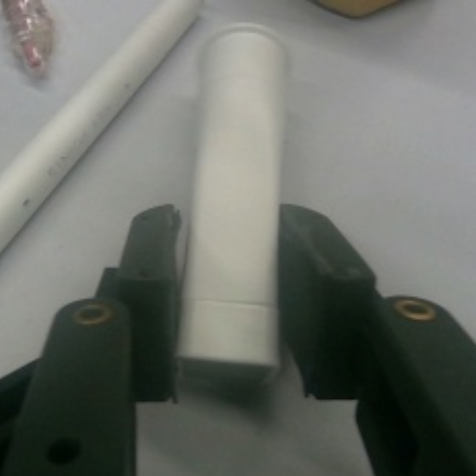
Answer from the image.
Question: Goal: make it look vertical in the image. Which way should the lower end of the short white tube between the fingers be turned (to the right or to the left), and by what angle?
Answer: turn it 2° right

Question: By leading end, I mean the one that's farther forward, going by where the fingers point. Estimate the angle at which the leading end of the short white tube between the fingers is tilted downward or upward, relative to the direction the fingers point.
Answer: 49° up

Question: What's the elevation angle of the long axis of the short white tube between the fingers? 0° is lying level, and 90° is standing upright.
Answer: 6°

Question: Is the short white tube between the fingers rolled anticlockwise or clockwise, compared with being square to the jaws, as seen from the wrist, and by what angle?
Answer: 5° clockwise

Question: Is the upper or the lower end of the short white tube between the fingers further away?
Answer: upper

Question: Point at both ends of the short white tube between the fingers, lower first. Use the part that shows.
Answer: (228, 391) and (244, 25)

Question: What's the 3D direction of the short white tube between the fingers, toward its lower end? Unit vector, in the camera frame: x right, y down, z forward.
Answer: (-0.04, 0.91, -0.41)

